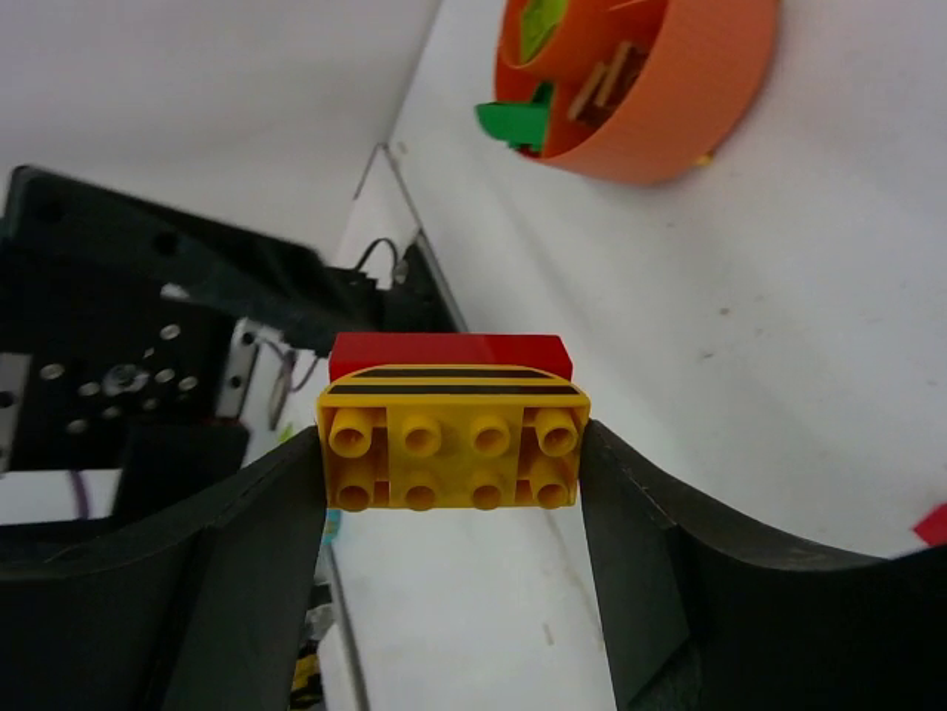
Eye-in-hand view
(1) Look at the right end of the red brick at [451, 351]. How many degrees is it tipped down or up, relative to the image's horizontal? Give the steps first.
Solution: Ends: right [572, 353]; left [329, 349]
Result: Down by 1 degree
